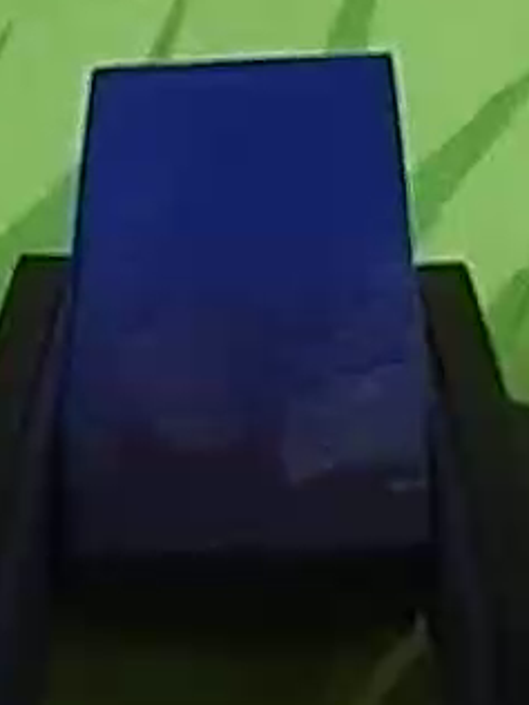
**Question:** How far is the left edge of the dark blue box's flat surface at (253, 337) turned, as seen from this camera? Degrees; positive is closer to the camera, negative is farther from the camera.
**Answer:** -3

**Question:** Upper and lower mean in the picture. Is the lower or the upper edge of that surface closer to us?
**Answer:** lower

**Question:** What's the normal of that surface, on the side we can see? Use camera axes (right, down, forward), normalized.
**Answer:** x=-0.05, y=-0.46, z=-0.88

